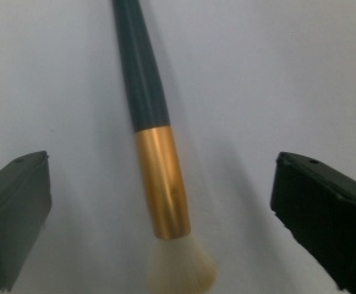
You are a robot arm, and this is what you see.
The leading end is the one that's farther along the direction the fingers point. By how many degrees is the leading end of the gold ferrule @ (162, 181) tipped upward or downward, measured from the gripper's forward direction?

upward by 67°

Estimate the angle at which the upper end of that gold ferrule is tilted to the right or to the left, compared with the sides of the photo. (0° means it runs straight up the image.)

to the left by 12°

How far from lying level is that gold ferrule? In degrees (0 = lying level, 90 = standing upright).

6°

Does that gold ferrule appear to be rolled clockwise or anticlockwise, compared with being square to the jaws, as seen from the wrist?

anticlockwise

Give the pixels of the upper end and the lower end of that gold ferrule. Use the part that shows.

(151, 128) and (174, 238)

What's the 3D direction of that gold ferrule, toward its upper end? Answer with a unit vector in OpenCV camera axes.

x=-0.21, y=-0.98, z=0.06

